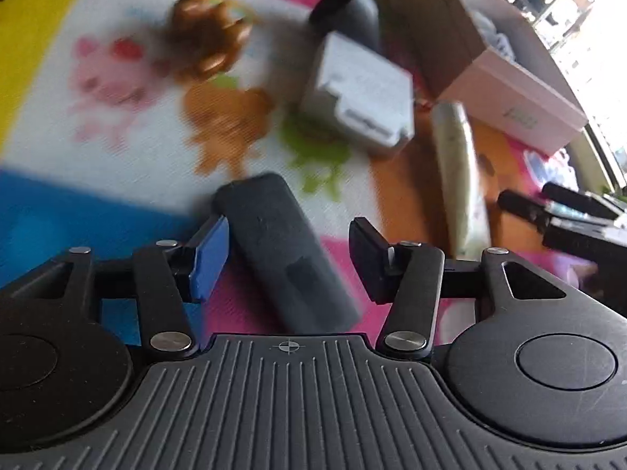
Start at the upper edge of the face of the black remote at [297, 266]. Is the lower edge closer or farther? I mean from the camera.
closer
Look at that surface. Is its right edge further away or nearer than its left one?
further away
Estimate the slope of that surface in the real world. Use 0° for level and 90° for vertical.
3°
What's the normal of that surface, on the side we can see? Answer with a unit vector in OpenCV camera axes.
(0.45, -0.35, -0.82)
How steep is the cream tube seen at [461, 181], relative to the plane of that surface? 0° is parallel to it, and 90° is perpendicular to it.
6°
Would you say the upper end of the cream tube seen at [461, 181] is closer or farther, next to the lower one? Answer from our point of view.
farther
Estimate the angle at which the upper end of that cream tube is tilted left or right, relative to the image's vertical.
9° left
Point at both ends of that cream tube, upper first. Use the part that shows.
[445, 100] and [472, 263]
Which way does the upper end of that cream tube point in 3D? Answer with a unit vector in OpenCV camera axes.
(0.01, -0.96, 0.29)
